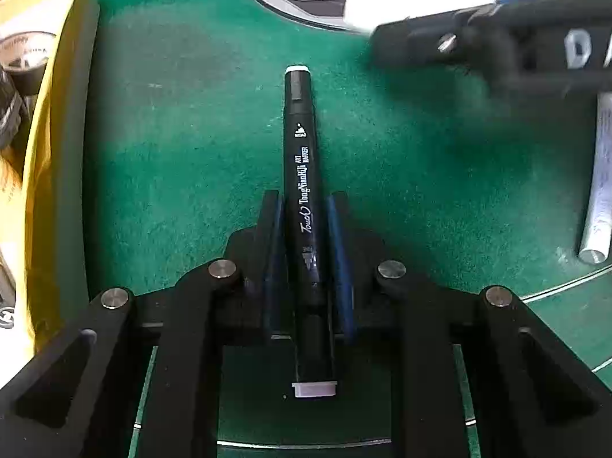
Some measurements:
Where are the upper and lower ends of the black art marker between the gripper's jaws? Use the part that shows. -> [295, 65] and [317, 397]
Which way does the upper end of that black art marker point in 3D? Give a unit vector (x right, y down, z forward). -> [-0.06, -0.93, 0.37]
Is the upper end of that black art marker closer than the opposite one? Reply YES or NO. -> NO
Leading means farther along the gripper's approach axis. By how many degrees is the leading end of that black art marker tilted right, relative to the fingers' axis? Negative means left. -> -4
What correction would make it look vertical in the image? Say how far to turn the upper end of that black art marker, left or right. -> turn it 4 deg right
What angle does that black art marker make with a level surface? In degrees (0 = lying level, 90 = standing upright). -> 2 deg
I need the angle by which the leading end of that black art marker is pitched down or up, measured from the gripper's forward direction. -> 33 deg up
